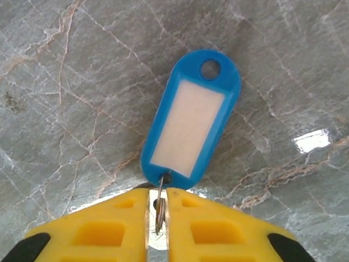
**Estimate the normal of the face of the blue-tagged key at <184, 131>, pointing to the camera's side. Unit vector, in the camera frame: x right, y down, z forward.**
x=-0.10, y=0.34, z=-0.94

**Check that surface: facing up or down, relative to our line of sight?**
Down

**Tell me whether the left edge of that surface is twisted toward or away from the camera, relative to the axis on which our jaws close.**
Away

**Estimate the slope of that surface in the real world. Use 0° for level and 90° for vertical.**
1 degree

